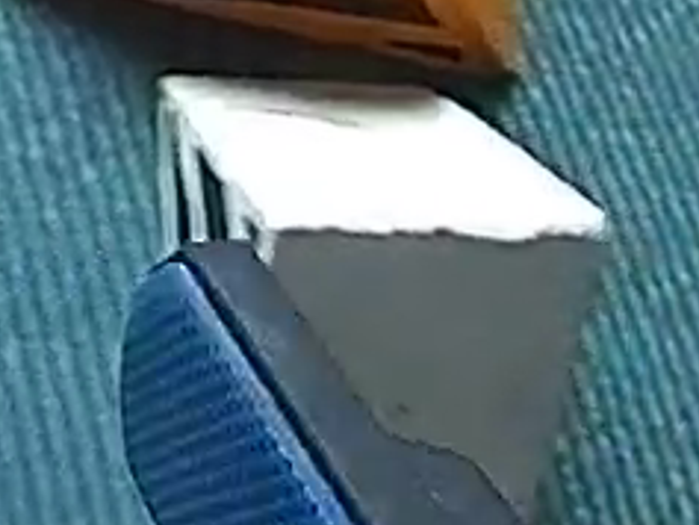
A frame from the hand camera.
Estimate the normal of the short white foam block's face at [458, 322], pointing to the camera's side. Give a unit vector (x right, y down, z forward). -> x=0.29, y=0.43, z=-0.86
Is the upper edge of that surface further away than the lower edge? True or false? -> False
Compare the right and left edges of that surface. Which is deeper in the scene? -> The right edge
